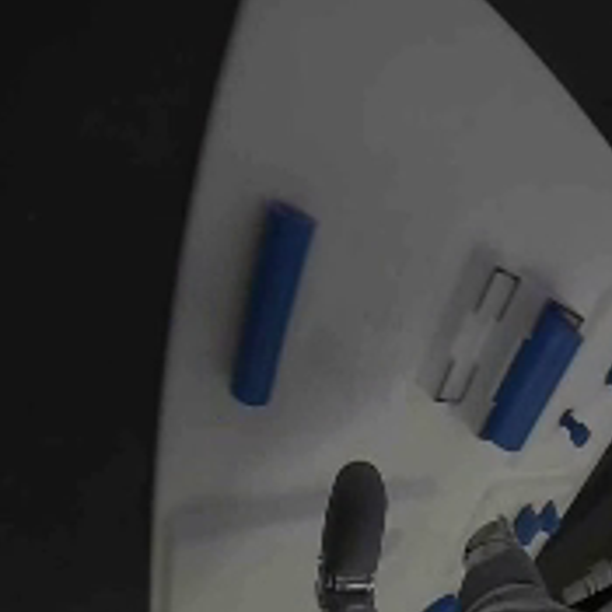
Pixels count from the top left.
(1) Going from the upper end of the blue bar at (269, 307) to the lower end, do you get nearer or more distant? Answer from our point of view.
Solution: more distant
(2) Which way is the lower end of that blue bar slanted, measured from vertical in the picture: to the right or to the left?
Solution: to the left
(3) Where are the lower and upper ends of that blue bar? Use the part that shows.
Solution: (246, 405) and (296, 208)
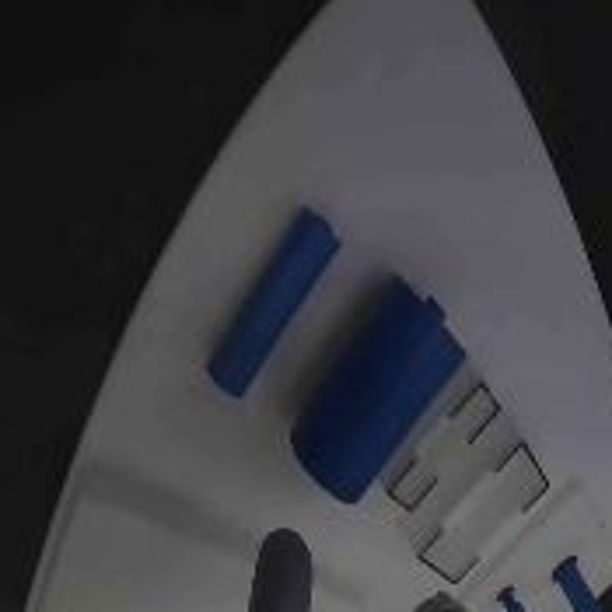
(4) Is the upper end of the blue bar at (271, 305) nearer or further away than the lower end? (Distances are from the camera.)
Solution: nearer
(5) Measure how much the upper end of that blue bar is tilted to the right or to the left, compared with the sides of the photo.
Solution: 31° to the right
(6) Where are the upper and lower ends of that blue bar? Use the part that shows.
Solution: (324, 223) and (222, 389)
